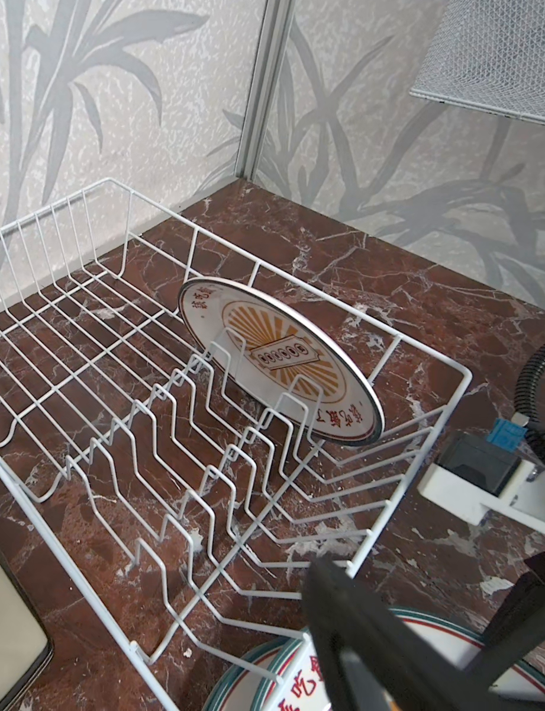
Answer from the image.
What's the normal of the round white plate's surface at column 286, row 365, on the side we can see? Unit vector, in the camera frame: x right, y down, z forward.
(-0.57, 0.73, -0.38)
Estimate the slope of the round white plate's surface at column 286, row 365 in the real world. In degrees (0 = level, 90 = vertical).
68 degrees
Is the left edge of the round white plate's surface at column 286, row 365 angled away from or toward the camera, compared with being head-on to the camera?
Away
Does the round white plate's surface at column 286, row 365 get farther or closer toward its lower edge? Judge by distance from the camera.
Farther
